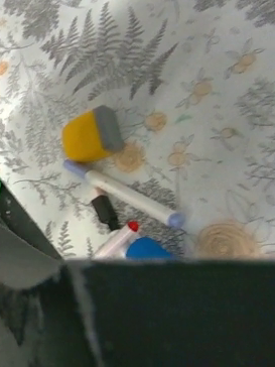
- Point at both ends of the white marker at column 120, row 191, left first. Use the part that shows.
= column 64, row 161 and column 183, row 224
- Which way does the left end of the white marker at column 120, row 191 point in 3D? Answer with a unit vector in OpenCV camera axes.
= (-0.77, -0.40, 0.50)
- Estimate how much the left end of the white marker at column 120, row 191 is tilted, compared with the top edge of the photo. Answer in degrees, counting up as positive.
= 28
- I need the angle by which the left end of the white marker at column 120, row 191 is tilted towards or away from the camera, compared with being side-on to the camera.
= Away by 31 deg.
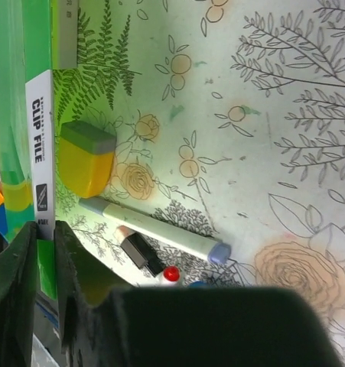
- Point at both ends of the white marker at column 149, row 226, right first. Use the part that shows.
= column 228, row 258 and column 80, row 198
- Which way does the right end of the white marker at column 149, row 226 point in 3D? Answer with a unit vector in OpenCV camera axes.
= (0.82, 0.23, -0.53)
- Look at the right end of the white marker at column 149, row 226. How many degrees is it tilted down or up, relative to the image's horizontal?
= Down by 22 deg.
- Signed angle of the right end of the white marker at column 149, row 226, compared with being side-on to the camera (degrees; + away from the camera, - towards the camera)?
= -35
